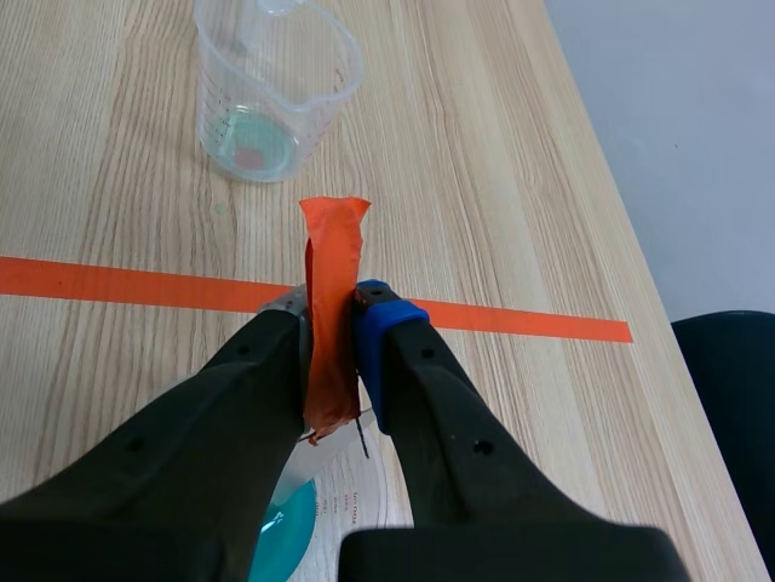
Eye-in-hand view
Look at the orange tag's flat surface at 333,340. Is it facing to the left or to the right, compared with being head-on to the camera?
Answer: Right
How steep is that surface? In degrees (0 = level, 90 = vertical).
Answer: 35 degrees
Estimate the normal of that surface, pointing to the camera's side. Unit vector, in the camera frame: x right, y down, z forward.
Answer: [0.76, 0.05, -0.65]
